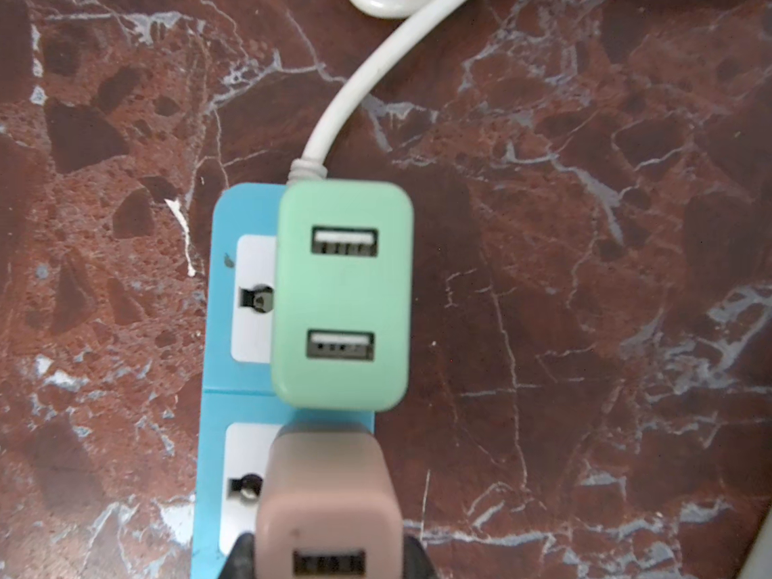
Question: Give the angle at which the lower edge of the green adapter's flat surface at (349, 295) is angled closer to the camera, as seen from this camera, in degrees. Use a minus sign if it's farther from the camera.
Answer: 1

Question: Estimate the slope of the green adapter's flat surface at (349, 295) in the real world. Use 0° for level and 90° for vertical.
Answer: 3 degrees.

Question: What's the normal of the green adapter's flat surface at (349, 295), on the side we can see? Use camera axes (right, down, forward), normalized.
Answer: x=0.19, y=-0.03, z=-0.98

